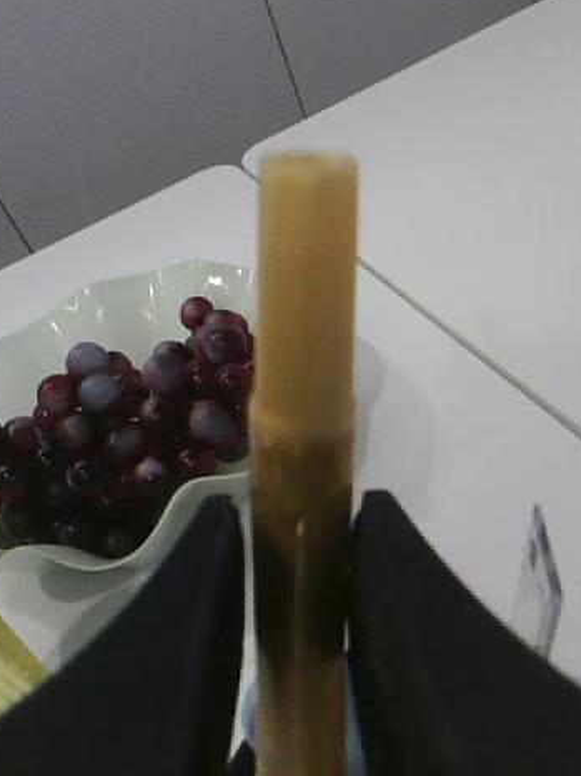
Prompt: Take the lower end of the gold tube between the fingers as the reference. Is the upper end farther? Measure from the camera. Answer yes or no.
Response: no

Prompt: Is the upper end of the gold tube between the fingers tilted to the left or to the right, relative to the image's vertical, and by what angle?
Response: to the right by 1 degree

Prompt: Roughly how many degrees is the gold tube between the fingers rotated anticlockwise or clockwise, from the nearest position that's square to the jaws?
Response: 0 degrees

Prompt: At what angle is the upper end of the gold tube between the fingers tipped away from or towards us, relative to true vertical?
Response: away from us by 12 degrees

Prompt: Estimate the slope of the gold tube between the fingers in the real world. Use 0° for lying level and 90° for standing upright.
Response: 65 degrees

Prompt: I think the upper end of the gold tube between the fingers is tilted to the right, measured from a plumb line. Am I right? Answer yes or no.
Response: yes

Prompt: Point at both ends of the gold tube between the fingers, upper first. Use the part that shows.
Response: <305, 155> and <296, 775>

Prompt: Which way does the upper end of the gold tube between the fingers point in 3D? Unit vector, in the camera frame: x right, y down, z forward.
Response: [0.01, -0.93, -0.38]

